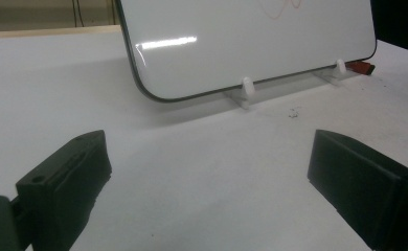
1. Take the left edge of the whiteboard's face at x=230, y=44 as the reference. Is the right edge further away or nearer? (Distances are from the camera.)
Further away.
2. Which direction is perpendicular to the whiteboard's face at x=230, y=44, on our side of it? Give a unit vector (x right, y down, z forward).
[0.46, -0.02, -0.89]
